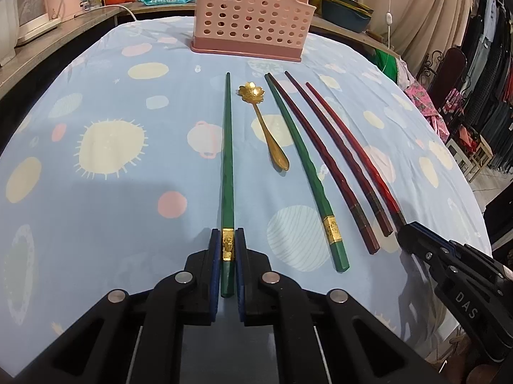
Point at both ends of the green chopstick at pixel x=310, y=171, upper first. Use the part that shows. x=265, y=74 and x=343, y=271
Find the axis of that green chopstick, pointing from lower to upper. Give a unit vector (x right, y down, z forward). (-0.18, -0.84, 0.52)
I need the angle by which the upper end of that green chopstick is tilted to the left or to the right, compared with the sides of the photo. left by 22 degrees
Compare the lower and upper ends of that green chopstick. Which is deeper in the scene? upper
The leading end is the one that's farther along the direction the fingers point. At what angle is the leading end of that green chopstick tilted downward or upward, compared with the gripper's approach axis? up by 38 degrees
